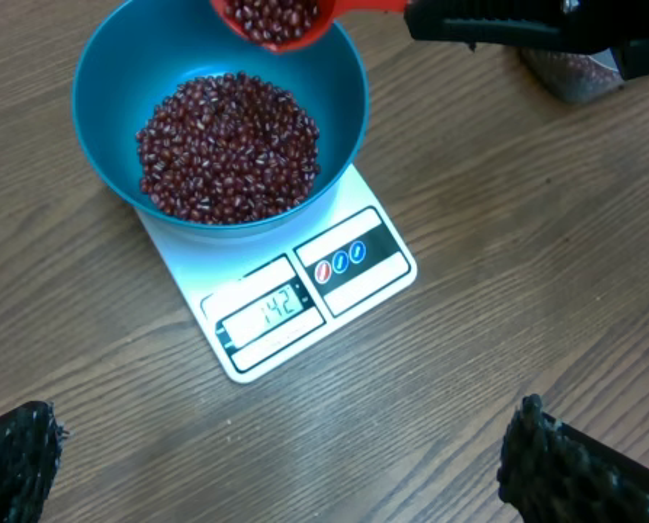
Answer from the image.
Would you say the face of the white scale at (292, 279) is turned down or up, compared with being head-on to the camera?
Up
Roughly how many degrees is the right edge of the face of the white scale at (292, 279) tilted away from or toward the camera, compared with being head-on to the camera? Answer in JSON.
{"direction": "away", "degrees": 6}
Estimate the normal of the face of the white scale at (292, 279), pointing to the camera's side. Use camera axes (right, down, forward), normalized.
[0.17, -0.20, -0.96]
